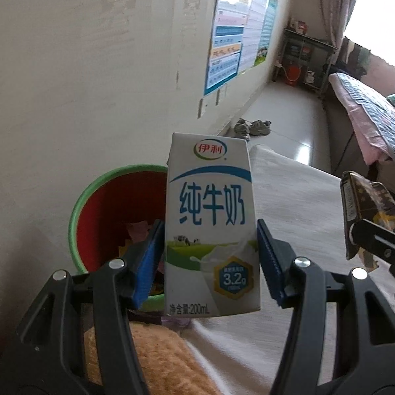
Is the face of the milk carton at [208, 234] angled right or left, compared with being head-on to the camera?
right

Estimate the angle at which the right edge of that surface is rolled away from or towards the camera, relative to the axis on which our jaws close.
away from the camera by 8 degrees

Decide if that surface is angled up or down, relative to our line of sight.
up

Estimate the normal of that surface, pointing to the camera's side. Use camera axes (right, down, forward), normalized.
(0.10, -0.36, -0.93)

